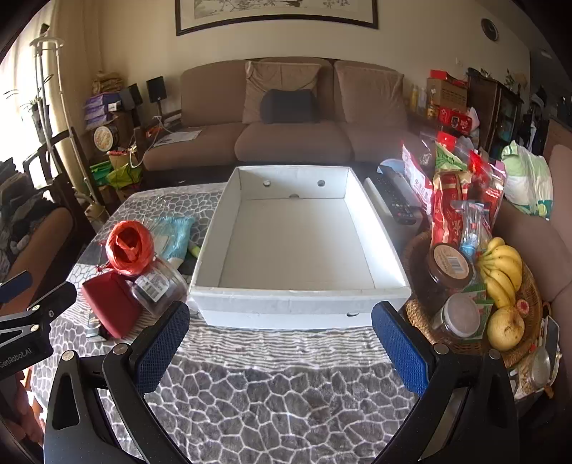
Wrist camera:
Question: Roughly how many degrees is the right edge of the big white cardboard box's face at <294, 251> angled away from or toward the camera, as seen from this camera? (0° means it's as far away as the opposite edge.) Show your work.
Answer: Normal (right, down, forward): [0.00, -0.75, -0.67]
Result: 2° away

